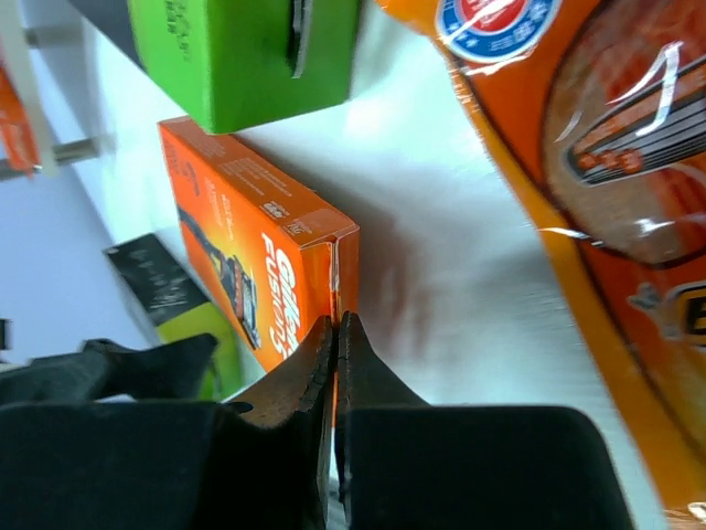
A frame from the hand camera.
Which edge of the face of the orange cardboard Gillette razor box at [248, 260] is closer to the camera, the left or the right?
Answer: Right.
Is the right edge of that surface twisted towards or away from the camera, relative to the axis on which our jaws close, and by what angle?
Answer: 54° towards.
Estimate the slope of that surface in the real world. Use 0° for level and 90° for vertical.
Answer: 7°.
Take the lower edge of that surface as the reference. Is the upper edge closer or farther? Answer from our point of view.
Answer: Closer.
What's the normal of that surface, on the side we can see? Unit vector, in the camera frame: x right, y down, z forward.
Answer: [-0.81, 0.31, -0.49]
